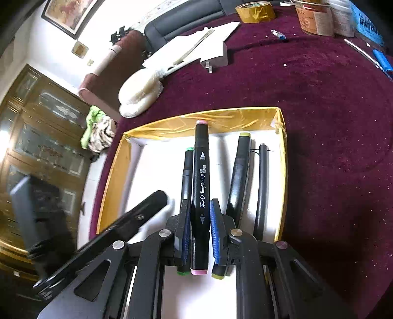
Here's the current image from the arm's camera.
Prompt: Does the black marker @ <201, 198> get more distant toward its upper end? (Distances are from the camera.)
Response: Yes

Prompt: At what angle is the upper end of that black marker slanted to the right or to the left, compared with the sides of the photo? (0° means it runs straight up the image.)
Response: Right by 1°

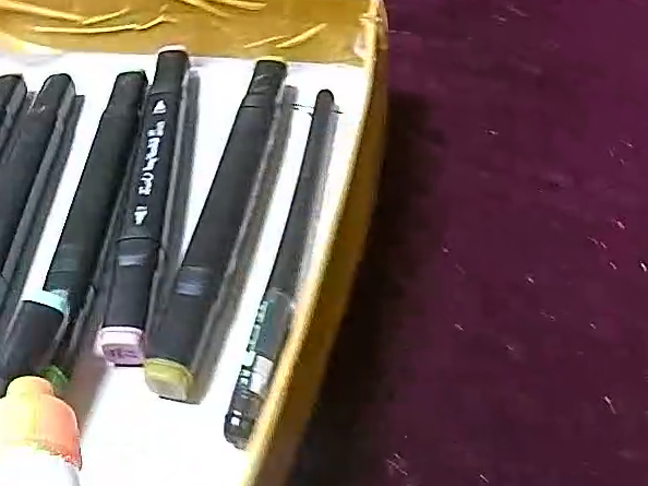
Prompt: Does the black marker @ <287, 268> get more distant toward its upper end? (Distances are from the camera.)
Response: Yes

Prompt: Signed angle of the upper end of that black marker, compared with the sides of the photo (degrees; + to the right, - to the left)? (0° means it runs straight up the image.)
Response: 15

